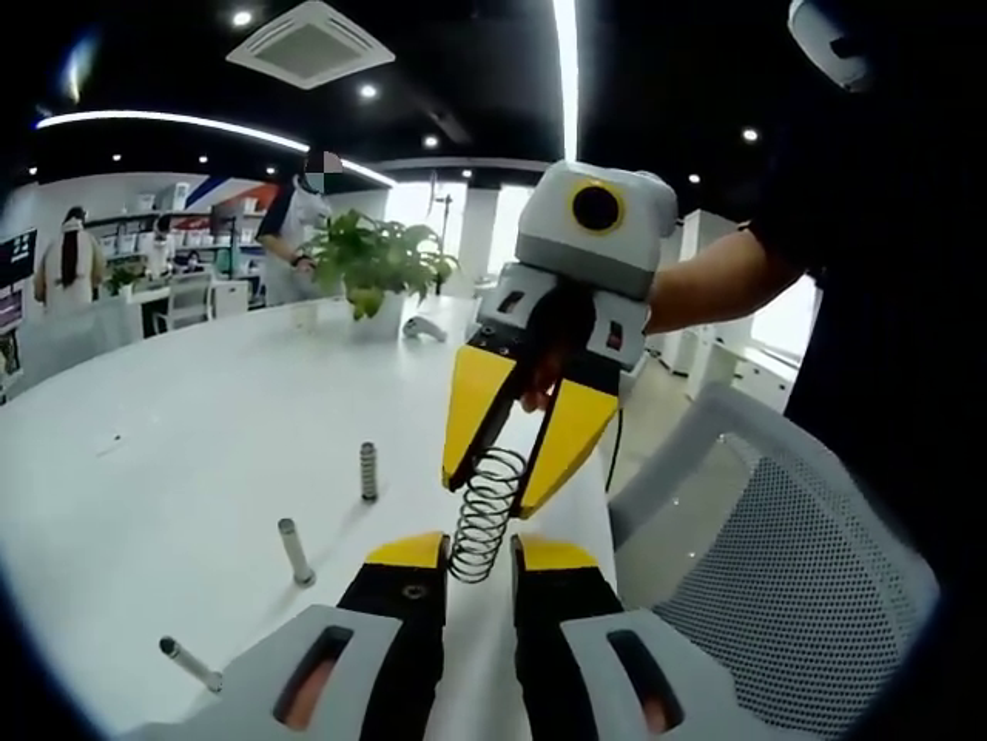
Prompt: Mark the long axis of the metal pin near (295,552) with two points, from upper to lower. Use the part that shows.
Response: (284,518) and (308,586)

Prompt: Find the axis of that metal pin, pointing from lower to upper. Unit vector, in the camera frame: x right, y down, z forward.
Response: [0.15, -0.94, -0.29]

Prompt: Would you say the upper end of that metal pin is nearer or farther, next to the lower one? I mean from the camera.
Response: Nearer

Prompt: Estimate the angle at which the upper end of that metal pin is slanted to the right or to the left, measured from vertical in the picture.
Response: Left by 20 degrees

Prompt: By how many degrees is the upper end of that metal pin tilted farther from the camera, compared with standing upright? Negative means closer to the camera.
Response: 0

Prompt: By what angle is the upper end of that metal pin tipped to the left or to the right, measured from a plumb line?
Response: Right by 2 degrees

